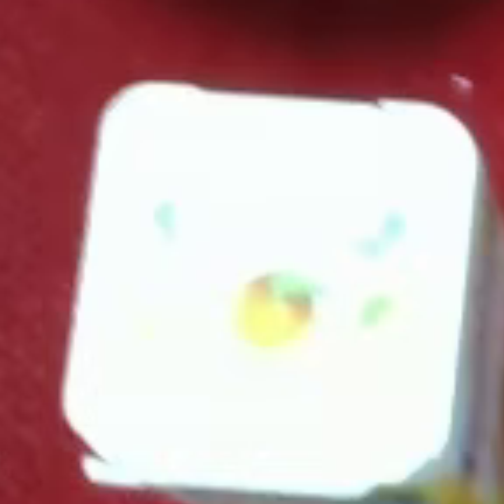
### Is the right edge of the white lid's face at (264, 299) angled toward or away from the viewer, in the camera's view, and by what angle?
11° toward the viewer

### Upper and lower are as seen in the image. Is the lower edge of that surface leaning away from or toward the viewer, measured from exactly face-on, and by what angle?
15° toward the viewer

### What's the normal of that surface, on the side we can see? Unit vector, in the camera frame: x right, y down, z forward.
(-0.19, -0.28, -0.94)

